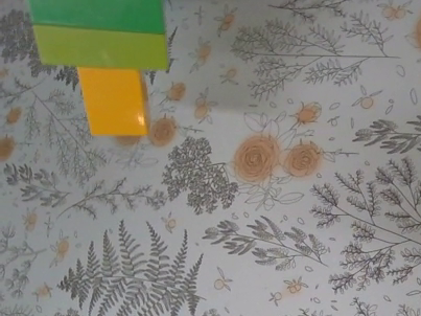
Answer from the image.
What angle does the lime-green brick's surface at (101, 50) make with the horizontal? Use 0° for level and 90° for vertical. 57°
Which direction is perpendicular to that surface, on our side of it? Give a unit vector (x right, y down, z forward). x=0.11, y=0.25, z=-0.96
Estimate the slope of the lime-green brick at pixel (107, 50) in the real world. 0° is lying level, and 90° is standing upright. 39°
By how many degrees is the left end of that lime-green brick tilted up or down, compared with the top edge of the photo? 4° up
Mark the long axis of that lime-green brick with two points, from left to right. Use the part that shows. (37, 44) and (167, 54)
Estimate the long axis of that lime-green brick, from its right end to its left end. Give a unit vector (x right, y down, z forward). x=-0.99, y=0.04, z=-0.10
